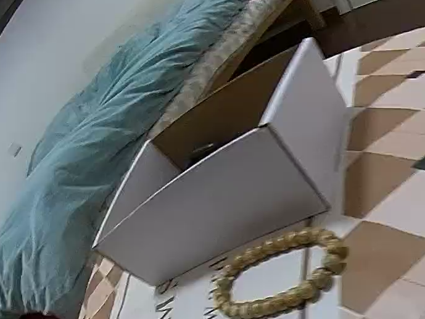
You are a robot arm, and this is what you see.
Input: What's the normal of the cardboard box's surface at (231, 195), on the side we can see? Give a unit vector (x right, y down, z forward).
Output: x=-0.25, y=0.65, z=-0.72
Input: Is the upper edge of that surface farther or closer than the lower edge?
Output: Closer
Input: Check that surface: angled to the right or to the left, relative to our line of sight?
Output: Left
